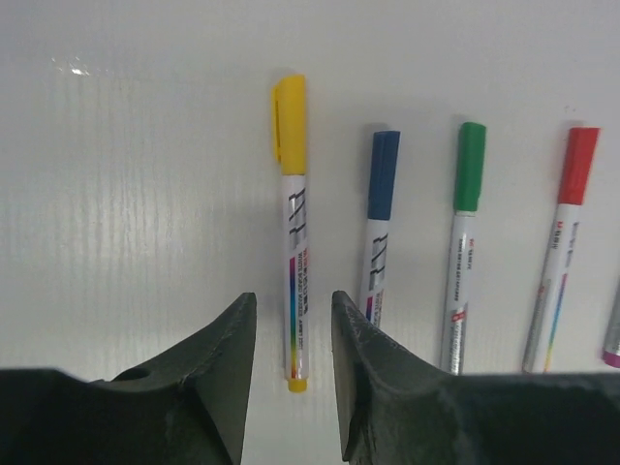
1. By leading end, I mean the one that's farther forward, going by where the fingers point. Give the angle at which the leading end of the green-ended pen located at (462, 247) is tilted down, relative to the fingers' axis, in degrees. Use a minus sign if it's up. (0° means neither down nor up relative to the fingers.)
-50
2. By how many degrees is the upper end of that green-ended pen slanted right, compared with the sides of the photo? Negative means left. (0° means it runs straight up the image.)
6
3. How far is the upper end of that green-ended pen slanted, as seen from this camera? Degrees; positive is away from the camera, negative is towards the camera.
-8
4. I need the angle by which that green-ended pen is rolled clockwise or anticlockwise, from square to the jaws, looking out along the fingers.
4° clockwise
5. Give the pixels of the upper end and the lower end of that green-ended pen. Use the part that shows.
(475, 122) and (448, 372)
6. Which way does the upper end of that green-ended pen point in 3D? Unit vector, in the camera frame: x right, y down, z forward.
[0.05, -0.99, -0.12]
